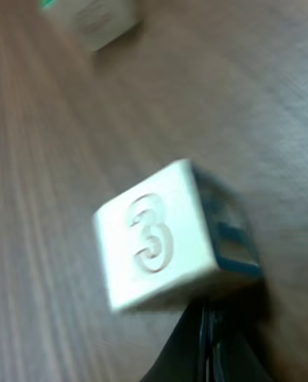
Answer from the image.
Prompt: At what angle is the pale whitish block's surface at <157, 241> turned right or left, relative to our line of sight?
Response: left by 35 degrees

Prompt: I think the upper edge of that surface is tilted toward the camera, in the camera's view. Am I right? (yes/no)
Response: no

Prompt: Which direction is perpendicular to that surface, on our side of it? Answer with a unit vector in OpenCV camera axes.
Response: (-0.57, -0.32, -0.76)

